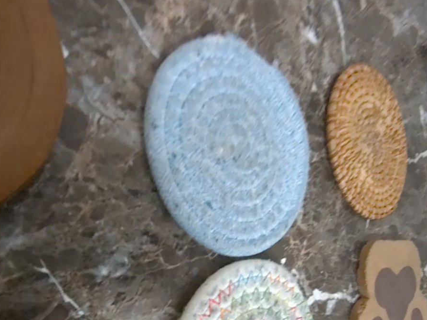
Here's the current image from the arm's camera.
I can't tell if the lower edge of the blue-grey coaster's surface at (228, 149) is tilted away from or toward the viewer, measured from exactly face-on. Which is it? Toward the viewer.
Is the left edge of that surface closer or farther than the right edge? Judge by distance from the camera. Closer.
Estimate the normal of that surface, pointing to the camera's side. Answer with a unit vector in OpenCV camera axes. (0.60, -0.27, -0.75)
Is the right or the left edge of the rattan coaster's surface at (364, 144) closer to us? The left edge.
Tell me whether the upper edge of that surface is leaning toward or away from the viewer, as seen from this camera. Away from the viewer.
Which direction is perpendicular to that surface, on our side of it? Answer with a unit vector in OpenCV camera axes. (0.59, -0.26, -0.76)
